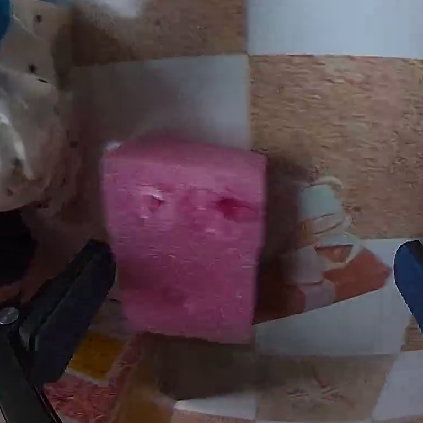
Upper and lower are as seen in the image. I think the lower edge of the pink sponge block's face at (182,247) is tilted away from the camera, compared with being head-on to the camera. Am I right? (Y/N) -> Y
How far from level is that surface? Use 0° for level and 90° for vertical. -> 6°.
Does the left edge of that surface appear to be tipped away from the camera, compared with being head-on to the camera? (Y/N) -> Y
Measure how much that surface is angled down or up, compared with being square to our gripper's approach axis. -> Down by 2°.
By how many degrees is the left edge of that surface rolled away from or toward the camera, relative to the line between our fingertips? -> Away by 2°.
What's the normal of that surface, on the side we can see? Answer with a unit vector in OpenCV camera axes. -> [-0.15, 0.46, -0.88]
